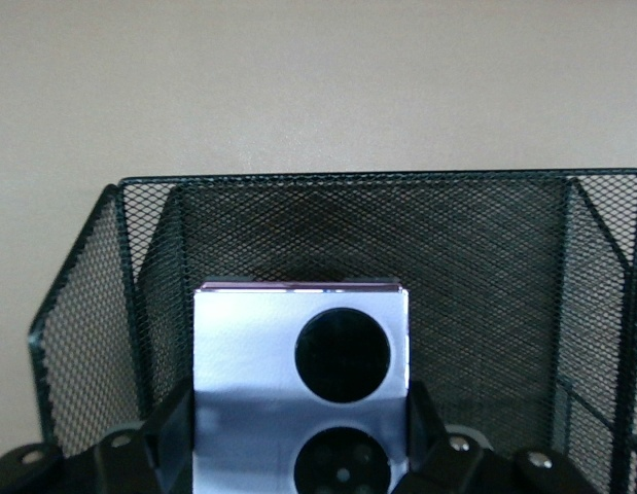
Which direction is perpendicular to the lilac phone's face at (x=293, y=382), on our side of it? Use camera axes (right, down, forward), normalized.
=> x=-0.08, y=-0.06, z=-1.00
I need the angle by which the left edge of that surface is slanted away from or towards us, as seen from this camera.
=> Away by 8 degrees
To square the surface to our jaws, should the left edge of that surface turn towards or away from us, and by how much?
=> Turn it towards us by 3 degrees
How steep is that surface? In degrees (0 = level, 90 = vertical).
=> 11 degrees
